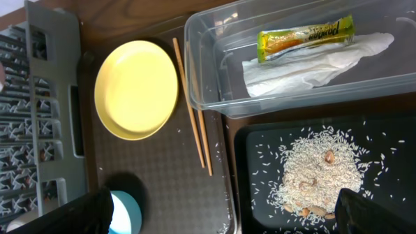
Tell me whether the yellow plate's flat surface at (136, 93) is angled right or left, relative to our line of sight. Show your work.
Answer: Normal (right, down, forward): (-0.35, -0.05, -0.93)
Result: left
